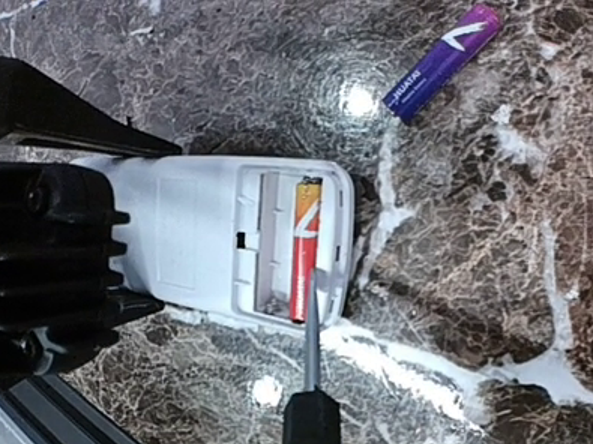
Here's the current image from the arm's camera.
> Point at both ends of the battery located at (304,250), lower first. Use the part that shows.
(298,322) and (310,178)
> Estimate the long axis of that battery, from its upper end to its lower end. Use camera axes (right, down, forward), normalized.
(-0.07, 1.00, -0.02)
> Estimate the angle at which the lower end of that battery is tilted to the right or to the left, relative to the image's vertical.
4° left
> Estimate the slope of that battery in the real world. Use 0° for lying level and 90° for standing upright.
1°
